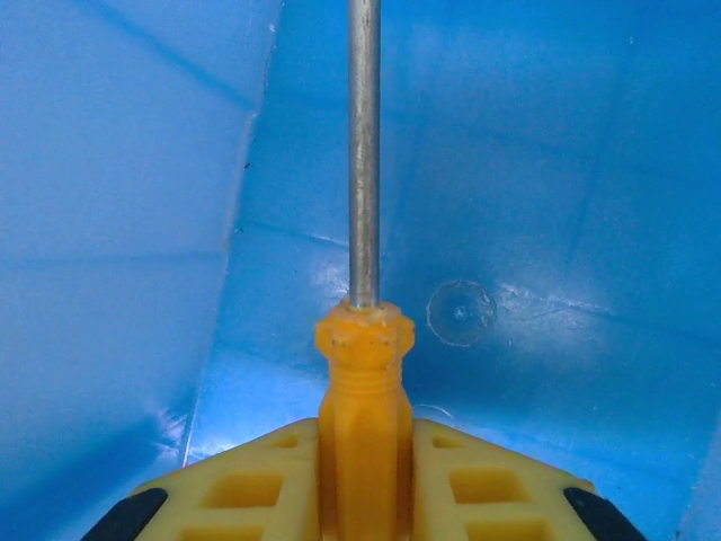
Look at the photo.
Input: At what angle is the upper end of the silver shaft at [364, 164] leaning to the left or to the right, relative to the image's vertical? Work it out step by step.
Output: Ends: upper [365, 0]; lower [363, 307]
Result: 0°
